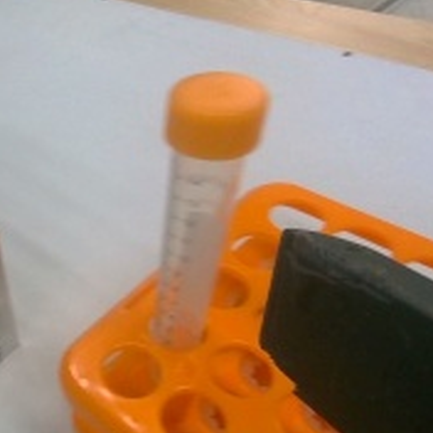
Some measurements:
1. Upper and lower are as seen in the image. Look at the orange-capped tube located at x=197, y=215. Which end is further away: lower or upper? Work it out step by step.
Ends: lower x=174, y=349; upper x=221, y=73
Axis, upper to lower (right, down, forward): (-0.13, 0.74, 0.65)
Result: the lower end
